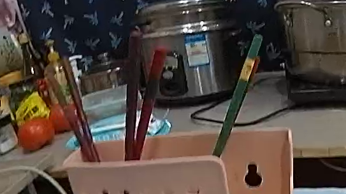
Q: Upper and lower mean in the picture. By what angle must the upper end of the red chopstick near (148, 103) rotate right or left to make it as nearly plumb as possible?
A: turn it left by 22°
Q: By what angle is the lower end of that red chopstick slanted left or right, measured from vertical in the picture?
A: left by 12°
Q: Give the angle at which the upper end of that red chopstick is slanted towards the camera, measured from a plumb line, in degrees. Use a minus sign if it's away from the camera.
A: 13
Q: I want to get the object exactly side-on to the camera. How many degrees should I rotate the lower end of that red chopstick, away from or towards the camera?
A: turn it towards the camera by 24°
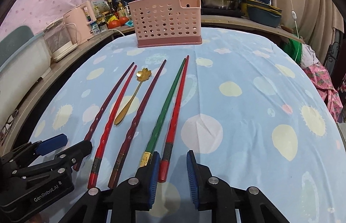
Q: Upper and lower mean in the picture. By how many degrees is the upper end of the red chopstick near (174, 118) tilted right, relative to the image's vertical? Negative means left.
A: 12
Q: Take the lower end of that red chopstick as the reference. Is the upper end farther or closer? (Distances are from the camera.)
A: farther
